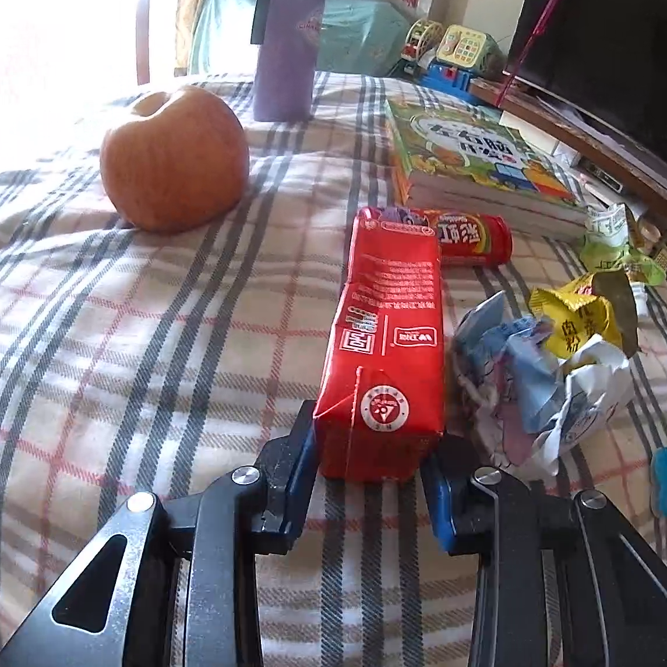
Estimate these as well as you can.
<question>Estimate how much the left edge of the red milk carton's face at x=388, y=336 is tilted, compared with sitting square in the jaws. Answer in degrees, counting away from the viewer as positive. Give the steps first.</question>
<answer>Normal (right, down, forward): (0.02, -0.64, -0.77)
Line between the fingertips: (1.00, 0.01, -0.07)
Result: -4</answer>
